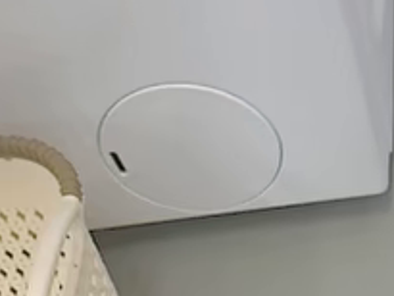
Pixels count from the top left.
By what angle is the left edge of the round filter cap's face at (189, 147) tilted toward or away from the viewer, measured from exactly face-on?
11° away from the viewer
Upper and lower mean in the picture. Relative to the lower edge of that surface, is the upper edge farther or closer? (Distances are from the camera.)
closer
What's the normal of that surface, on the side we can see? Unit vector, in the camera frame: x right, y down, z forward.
x=-0.13, y=0.72, z=-0.68
